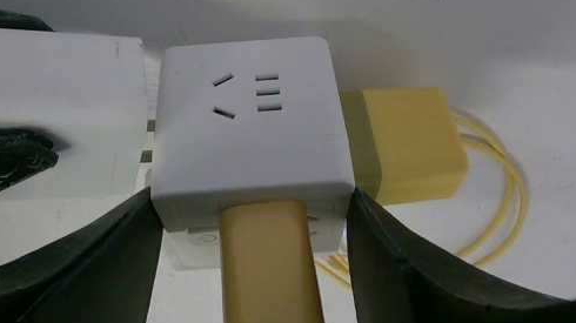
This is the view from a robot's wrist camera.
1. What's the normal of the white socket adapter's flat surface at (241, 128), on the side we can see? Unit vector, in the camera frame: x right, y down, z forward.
(0.00, -0.50, -0.86)
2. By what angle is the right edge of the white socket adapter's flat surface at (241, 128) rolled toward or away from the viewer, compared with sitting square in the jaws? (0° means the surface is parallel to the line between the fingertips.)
toward by 1°
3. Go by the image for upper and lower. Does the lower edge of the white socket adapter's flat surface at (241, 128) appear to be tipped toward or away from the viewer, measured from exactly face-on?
toward
